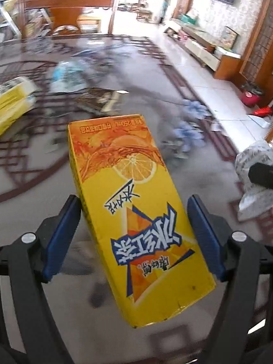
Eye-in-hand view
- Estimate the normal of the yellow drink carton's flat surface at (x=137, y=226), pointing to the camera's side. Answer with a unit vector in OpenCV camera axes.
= [0.23, -0.37, -0.90]
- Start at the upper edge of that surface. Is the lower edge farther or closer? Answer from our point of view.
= Closer.
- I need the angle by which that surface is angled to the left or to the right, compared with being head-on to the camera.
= 14 degrees to the right.
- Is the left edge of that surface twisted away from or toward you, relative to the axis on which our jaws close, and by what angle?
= 12 degrees toward me.
